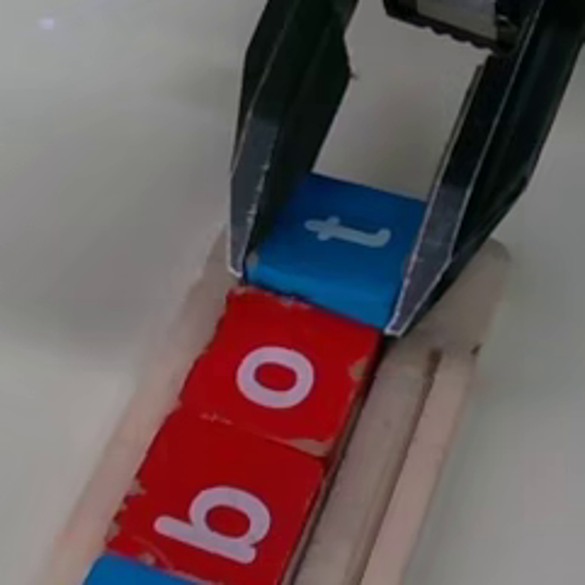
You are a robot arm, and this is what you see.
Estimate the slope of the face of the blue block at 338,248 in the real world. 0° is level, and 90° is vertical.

2°

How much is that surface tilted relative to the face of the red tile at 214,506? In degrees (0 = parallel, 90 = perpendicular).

2°

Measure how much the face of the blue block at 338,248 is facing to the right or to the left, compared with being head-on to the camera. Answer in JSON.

{"direction": "right", "degrees": 5}

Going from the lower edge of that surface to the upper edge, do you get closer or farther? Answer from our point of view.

Farther

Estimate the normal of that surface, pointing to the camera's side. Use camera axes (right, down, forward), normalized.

x=0.03, y=-0.65, z=-0.76

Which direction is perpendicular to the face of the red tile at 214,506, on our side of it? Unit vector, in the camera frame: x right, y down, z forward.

x=0.07, y=-0.65, z=-0.76

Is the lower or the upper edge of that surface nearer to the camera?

The lower edge

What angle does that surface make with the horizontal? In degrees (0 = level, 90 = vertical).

4°

